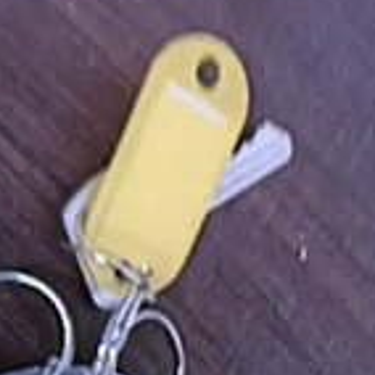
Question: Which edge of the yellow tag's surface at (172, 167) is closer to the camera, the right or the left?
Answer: left

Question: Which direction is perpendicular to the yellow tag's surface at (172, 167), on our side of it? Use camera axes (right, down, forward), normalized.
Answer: [0.45, 0.00, -0.90]

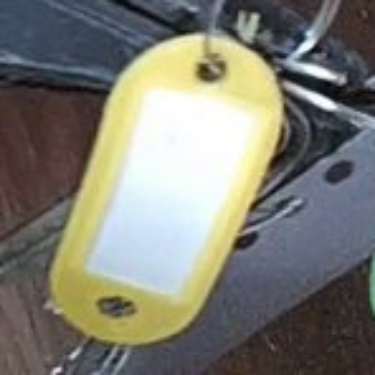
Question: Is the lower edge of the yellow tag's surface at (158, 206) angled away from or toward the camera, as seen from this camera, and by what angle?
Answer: away by 33°

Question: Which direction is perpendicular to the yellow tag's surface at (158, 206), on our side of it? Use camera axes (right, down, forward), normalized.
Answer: [-0.08, 0.52, -0.85]

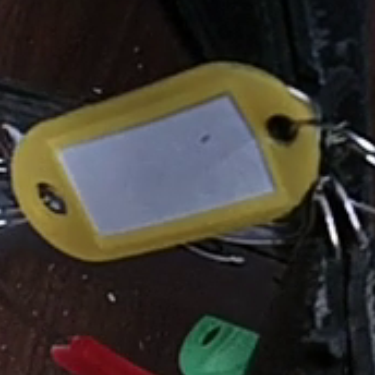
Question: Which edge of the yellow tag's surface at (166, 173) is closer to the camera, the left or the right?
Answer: right

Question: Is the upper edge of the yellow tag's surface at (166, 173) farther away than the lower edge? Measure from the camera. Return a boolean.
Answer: false

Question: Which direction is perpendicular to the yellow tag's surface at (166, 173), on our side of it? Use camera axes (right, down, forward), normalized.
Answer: [-0.29, 0.43, -0.85]

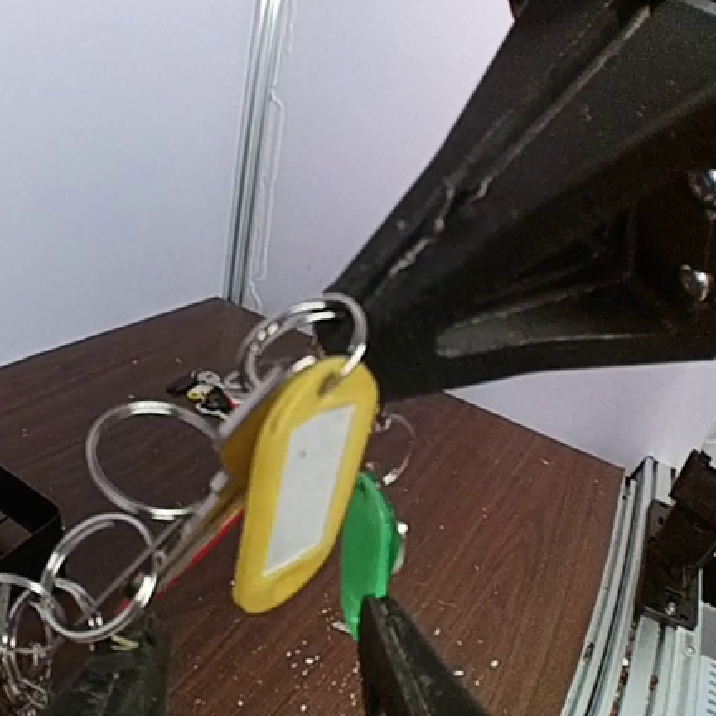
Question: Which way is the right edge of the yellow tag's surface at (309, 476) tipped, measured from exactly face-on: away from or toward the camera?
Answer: away

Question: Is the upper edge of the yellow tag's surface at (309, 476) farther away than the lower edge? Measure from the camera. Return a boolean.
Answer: false

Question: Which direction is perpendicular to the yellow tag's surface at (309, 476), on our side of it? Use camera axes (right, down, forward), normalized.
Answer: [0.73, 0.34, -0.59]

